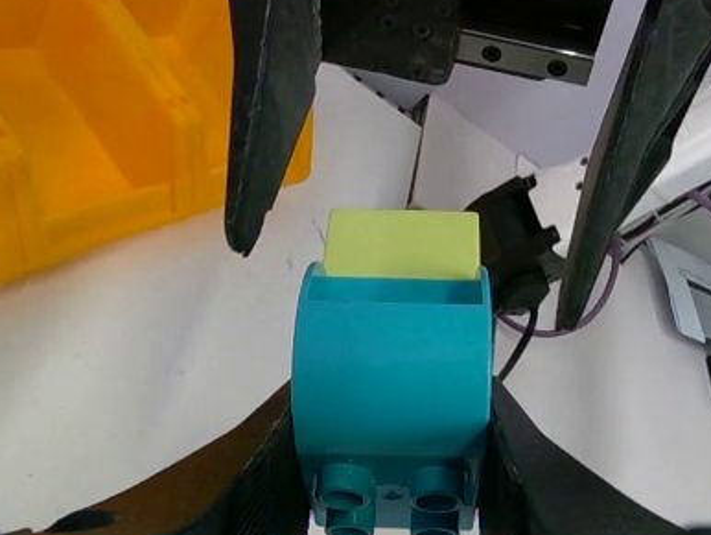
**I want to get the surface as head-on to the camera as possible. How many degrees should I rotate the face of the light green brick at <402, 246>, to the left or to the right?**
turn it to the right by 3°

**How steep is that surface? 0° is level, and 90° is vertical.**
39°

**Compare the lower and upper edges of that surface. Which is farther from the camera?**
the upper edge

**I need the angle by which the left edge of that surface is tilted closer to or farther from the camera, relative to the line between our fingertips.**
farther from the camera by 1°

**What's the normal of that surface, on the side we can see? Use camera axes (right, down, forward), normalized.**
x=-0.10, y=-0.59, z=-0.80

